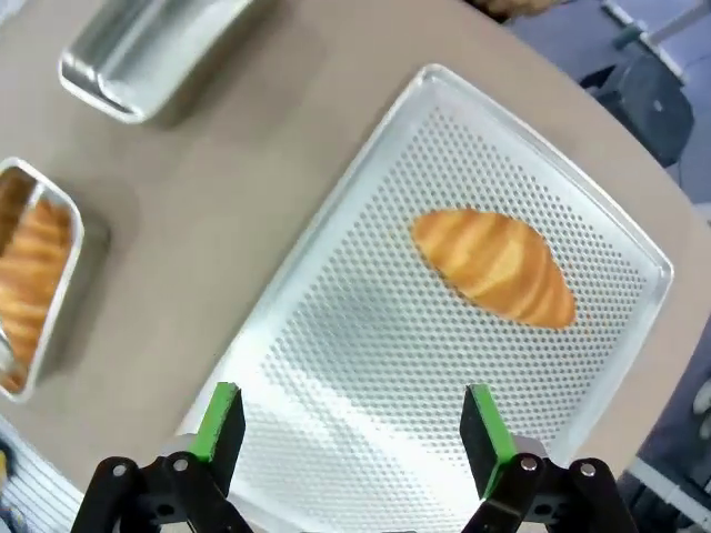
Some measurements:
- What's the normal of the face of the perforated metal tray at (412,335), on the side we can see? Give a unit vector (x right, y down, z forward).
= x=0.04, y=0.03, z=-1.00
